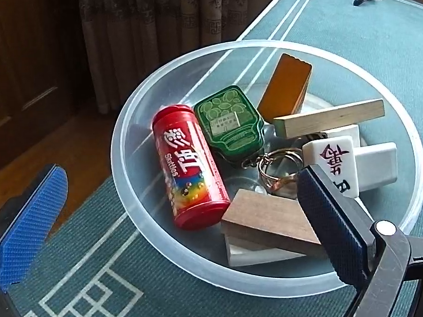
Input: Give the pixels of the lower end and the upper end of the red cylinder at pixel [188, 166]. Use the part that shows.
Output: [205, 227] and [170, 106]
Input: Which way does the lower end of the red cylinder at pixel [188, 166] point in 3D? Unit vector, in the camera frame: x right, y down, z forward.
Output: x=0.28, y=0.77, z=-0.57
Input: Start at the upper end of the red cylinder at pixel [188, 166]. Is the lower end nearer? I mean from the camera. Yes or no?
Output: yes
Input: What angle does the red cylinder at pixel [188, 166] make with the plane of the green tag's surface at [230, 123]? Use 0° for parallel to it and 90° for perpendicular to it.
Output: 4°
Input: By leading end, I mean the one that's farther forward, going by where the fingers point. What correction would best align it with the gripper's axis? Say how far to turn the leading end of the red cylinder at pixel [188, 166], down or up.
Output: turn it 22° down
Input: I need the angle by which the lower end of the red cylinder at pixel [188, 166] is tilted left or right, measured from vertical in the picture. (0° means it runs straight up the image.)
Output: 16° right
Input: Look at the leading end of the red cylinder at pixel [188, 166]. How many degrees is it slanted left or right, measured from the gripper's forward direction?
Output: 13° left
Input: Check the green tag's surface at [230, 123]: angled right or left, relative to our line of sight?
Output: left
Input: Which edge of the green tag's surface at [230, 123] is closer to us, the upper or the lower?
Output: lower
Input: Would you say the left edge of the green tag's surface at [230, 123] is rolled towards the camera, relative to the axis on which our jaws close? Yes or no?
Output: no
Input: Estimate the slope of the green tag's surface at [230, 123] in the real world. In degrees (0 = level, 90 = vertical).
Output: 20°
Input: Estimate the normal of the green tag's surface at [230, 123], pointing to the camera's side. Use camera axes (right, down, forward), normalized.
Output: x=-0.33, y=-0.54, z=-0.78
